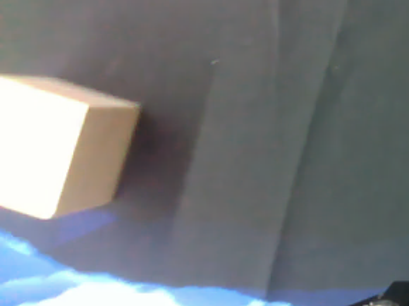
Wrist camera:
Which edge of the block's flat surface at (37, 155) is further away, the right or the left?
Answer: Left.
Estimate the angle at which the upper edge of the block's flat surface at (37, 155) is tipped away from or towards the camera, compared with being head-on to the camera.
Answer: Towards by 2 degrees.
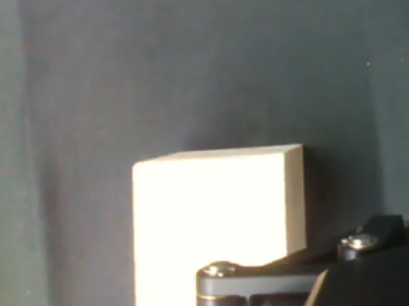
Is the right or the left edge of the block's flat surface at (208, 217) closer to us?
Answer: Right.
